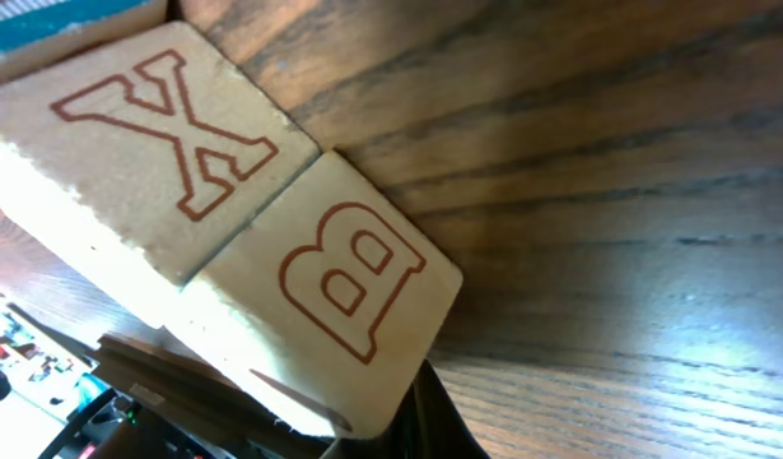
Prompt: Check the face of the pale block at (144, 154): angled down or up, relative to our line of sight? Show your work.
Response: Normal (right, down, forward): [0.43, -0.32, -0.85]
Result: Up.

